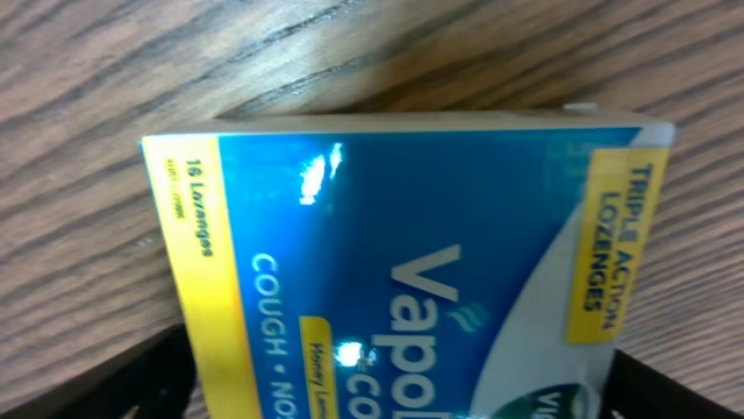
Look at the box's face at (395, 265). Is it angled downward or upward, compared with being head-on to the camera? downward
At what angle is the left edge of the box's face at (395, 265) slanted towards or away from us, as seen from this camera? 1 degree away from us
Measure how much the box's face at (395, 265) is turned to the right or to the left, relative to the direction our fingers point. 4 degrees to the left
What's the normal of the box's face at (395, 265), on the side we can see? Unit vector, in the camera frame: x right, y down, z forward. x=-0.07, y=0.36, z=-0.93
